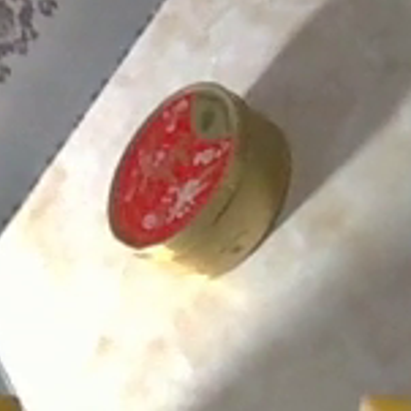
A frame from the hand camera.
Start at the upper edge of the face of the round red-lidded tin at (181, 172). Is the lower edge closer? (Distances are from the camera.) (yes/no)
yes
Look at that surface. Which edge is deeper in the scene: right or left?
left
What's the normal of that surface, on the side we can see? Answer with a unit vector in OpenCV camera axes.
(-0.69, -0.43, -0.58)
